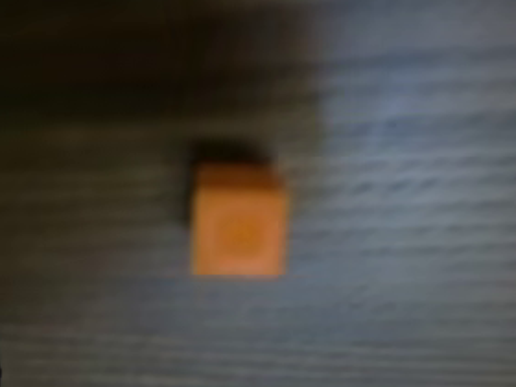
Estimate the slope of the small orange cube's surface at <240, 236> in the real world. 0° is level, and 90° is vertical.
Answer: 5°
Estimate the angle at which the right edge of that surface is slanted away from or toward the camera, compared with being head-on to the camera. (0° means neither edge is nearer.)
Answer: away from the camera by 1°
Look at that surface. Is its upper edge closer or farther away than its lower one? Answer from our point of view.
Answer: closer
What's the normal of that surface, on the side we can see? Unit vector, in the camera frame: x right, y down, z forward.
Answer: x=0.05, y=0.23, z=-0.97
